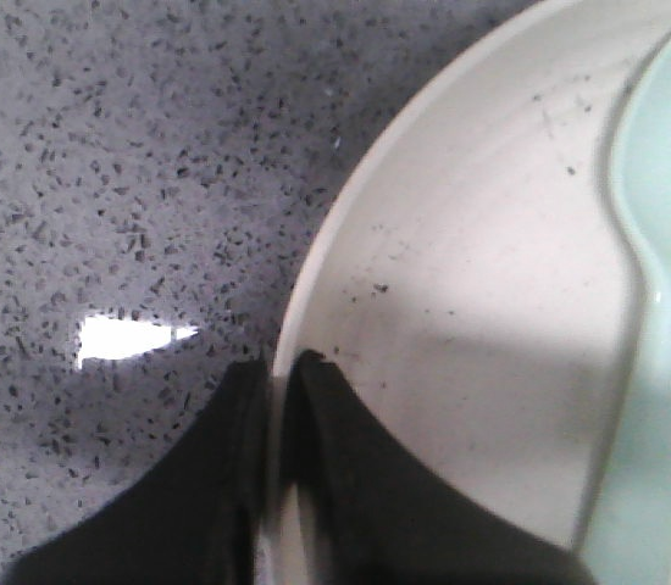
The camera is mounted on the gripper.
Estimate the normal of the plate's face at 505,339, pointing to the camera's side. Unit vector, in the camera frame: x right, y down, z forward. (0.12, 0.14, -0.98)
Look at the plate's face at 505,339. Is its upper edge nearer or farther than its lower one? nearer
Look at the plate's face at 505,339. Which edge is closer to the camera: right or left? the left edge
